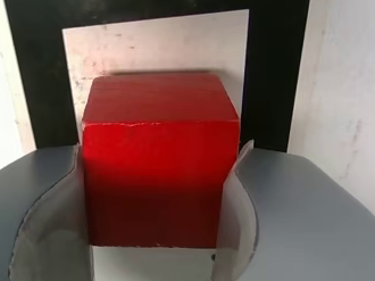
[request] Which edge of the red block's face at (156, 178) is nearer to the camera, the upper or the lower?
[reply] The upper edge
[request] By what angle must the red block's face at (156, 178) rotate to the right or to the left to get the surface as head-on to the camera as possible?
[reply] Turn it 1 degree to the left
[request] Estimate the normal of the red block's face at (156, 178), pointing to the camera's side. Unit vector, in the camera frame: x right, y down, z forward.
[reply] [0.08, 0.28, -0.96]
